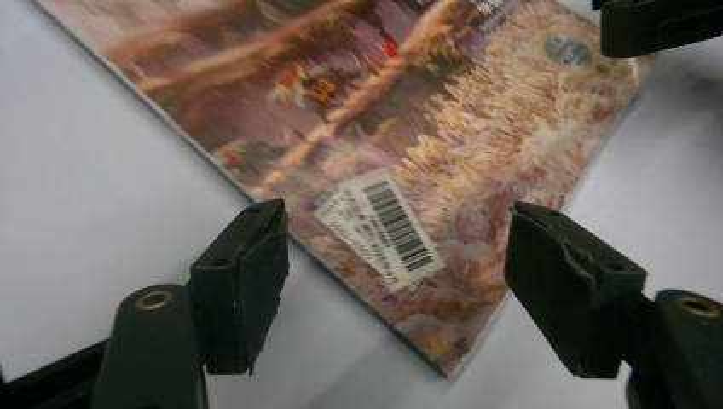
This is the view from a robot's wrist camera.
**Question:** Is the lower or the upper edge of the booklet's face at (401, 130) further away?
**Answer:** the upper edge

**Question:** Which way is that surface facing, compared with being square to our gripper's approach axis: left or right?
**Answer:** right

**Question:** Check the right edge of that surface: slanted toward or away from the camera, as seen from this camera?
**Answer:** away from the camera

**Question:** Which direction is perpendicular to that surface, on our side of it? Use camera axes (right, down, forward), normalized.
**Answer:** x=0.14, y=-0.45, z=-0.88

